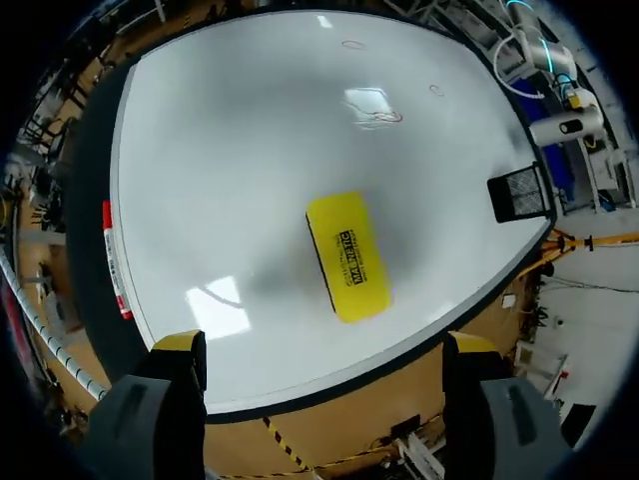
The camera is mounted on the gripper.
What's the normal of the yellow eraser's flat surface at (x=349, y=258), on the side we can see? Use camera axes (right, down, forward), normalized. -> [0.16, -0.06, -0.99]
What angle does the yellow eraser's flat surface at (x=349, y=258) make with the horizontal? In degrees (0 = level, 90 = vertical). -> 0 degrees
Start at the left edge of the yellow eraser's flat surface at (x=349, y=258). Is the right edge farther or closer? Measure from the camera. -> farther
